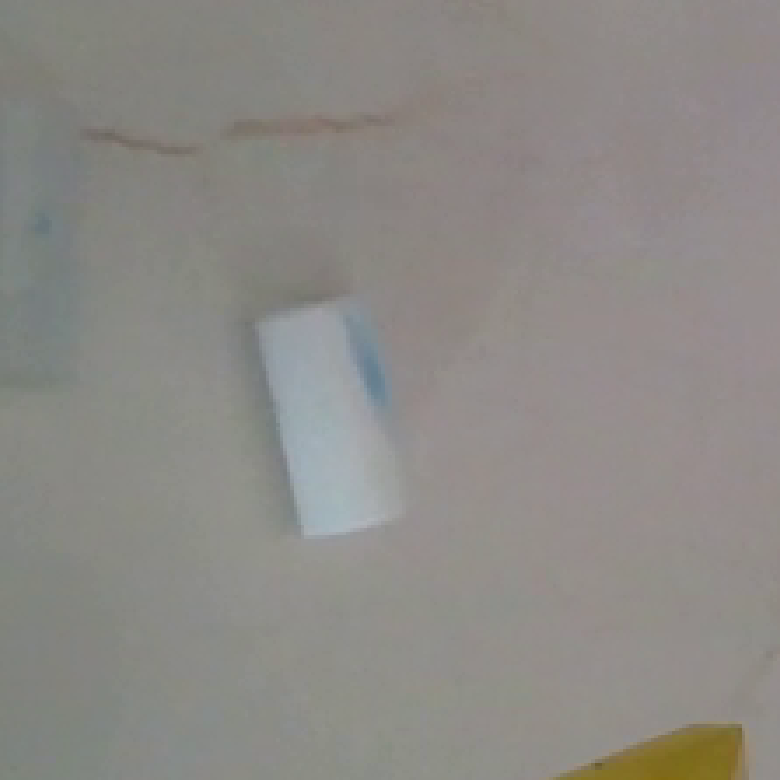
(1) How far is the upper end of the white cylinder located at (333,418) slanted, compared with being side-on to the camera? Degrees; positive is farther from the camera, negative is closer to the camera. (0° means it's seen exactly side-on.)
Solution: -3
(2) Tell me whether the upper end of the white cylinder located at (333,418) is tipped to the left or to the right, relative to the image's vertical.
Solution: To the left
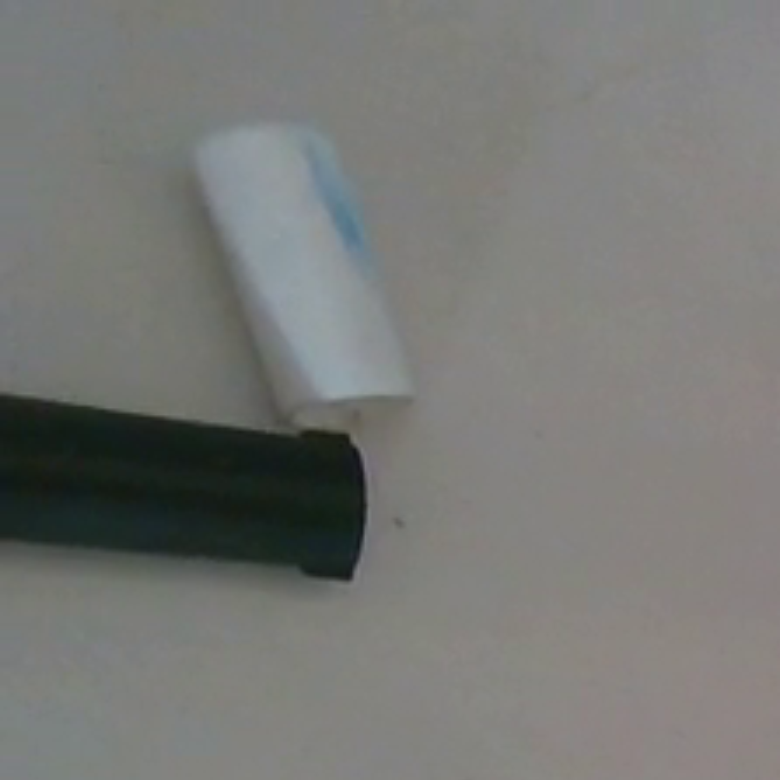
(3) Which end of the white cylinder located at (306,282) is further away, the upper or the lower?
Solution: The upper end
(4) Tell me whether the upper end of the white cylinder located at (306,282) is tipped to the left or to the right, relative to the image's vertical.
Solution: To the left
